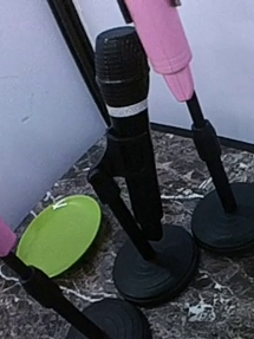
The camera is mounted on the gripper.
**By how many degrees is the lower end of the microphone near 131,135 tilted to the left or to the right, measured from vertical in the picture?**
to the right by 11°

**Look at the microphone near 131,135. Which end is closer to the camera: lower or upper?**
the upper end

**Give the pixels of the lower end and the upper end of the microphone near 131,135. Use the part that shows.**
154,241 and 115,28

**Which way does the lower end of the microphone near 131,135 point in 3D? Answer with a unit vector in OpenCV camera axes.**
[0.20, 0.79, 0.58]

